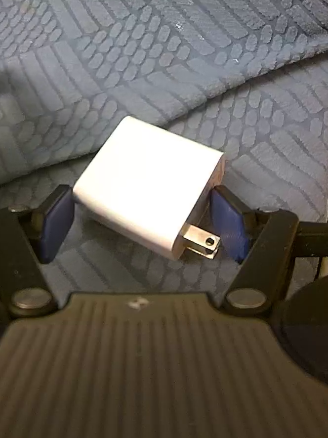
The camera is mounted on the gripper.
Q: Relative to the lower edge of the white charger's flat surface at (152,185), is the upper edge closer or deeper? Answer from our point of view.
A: Deeper.
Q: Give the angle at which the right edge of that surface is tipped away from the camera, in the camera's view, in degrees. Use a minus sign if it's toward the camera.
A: -7
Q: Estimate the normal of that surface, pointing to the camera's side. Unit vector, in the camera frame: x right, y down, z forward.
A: [-0.08, -0.34, -0.94]
